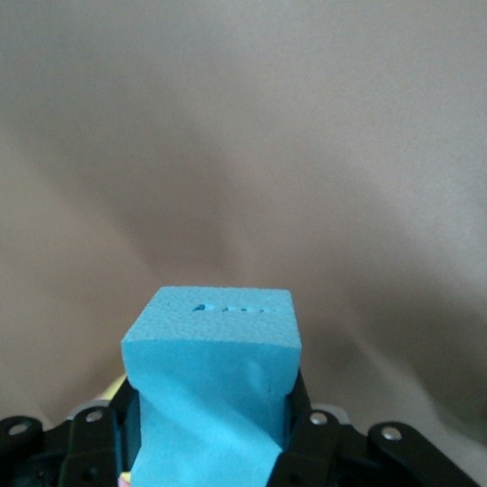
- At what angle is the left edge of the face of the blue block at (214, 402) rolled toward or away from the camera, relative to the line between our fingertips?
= 3 degrees away.
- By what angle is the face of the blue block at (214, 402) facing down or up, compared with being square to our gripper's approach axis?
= 7 degrees down.
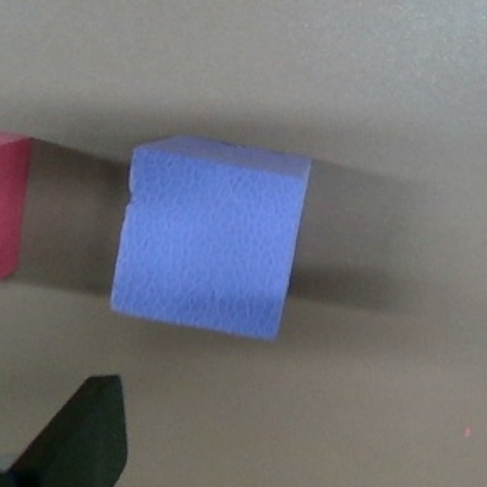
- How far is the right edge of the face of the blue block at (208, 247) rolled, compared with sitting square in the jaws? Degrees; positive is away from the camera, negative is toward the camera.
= -3
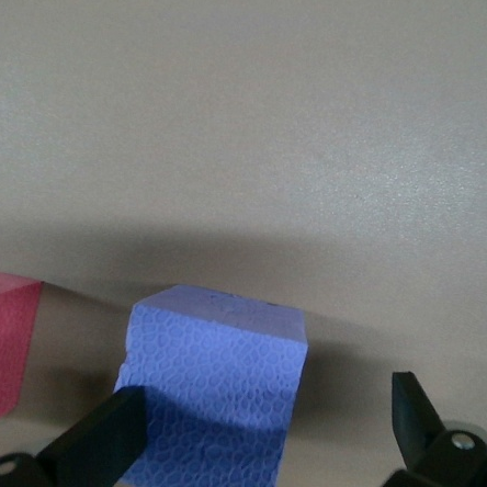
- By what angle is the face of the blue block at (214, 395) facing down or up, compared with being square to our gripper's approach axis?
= 11 degrees up.
